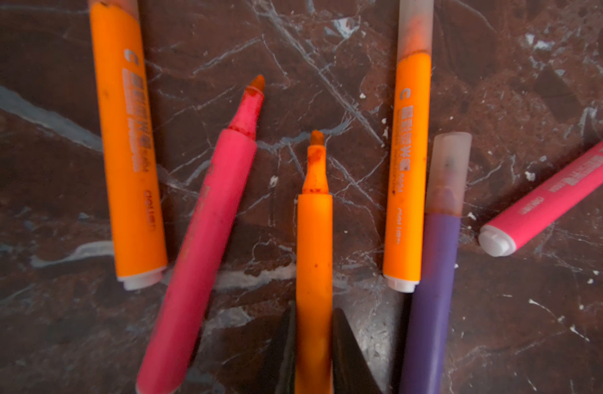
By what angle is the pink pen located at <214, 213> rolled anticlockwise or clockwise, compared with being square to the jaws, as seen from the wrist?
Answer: clockwise by 20°
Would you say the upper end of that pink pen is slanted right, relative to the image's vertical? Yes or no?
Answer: yes
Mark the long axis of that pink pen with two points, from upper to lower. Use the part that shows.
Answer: <260, 74> and <155, 393>
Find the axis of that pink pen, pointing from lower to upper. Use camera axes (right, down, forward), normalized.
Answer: x=0.30, y=-0.95, z=0.07
